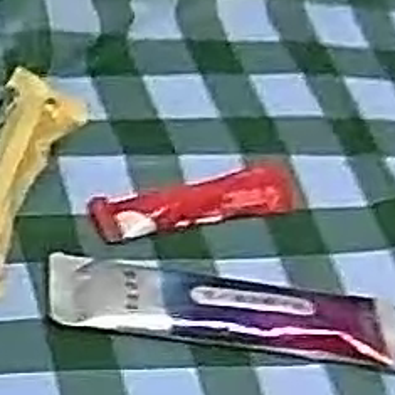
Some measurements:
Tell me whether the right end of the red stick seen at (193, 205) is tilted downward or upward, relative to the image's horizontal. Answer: Upward
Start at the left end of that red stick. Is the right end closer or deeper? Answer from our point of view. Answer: Deeper
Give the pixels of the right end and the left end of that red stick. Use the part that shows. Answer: (296, 183) and (89, 227)
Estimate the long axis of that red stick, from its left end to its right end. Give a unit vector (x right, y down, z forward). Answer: [0.85, -0.17, 0.50]
